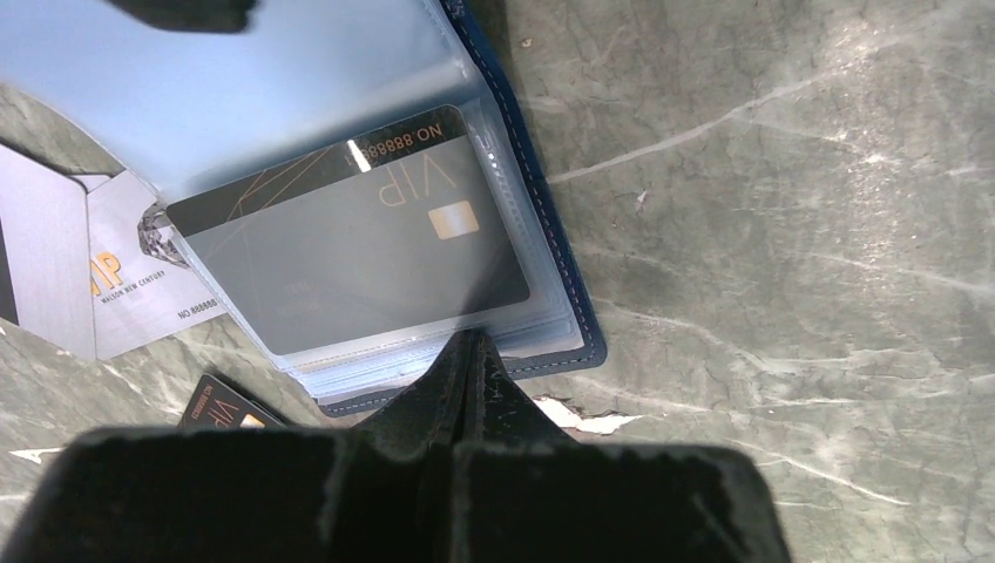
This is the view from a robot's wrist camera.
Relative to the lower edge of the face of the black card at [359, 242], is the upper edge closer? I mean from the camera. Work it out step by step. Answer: Normal (right, down, forward): (-0.11, 0.51, -0.85)
Result: Yes
